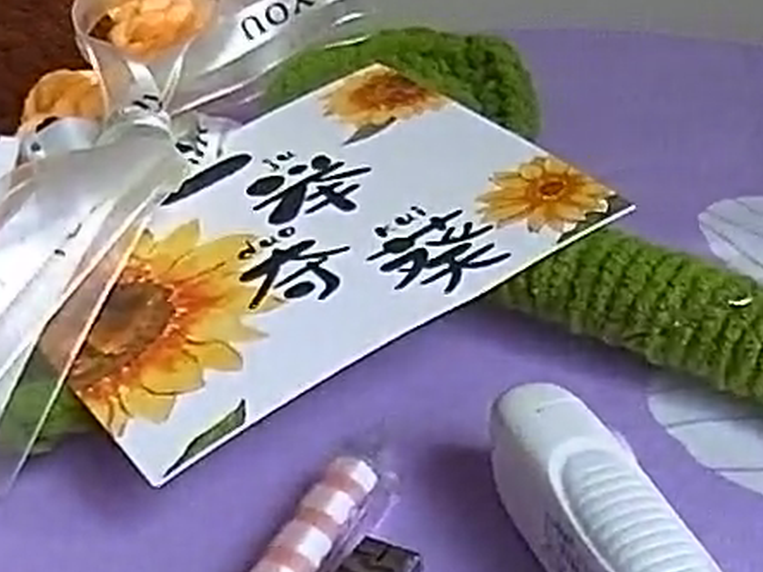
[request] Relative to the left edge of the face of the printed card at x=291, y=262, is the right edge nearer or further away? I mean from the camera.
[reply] nearer
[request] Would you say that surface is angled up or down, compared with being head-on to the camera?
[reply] up
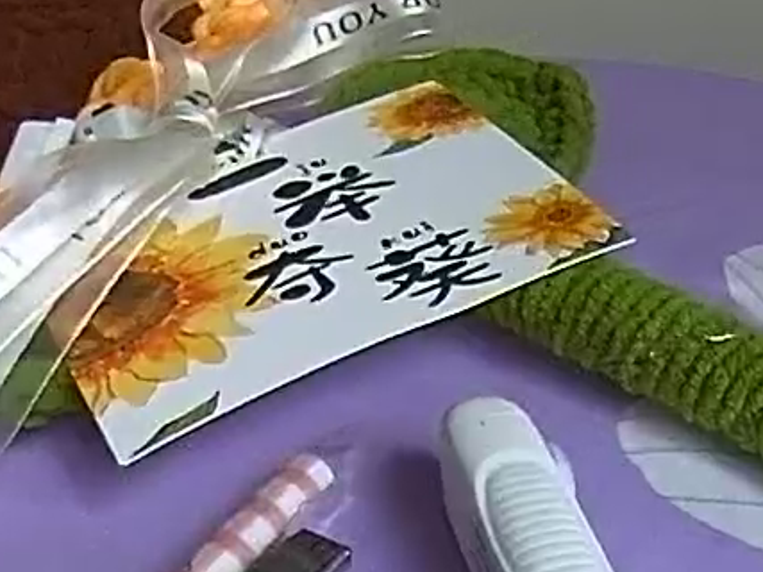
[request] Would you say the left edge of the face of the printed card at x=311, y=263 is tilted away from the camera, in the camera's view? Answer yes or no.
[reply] yes
